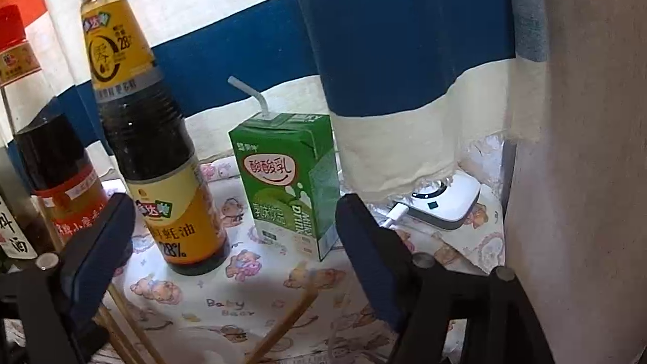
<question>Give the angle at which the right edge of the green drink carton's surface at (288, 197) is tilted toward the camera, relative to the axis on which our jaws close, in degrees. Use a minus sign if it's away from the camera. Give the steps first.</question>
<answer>Normal (right, down, forward): (-0.49, 0.51, -0.71)
Line between the fingertips: (0.96, -0.03, 0.28)
Result: 43</answer>
